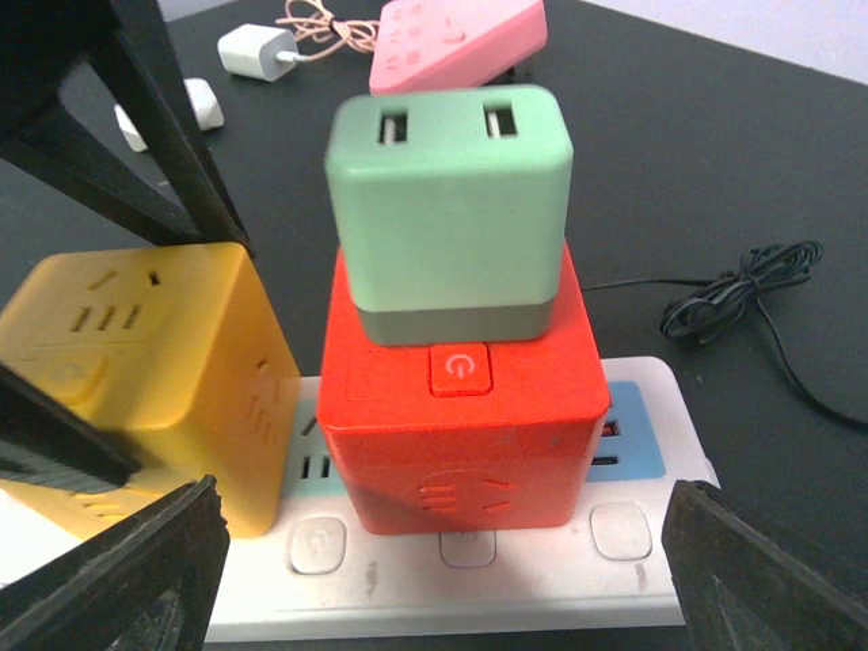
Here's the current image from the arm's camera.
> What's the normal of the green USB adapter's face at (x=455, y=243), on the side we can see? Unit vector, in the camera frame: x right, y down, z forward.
(0.02, 0.72, -0.69)
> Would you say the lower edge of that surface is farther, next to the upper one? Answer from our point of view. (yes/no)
yes
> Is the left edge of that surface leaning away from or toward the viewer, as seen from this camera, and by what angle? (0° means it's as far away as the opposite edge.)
toward the viewer by 4°
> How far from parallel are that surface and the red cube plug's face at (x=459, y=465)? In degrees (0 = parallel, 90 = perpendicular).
2°
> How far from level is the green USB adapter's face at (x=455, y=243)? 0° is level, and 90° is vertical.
87°
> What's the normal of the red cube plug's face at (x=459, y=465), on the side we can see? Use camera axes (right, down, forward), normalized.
(0.03, 0.74, -0.67)
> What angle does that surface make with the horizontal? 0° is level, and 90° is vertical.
89°
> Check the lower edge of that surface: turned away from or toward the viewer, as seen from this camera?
away from the viewer
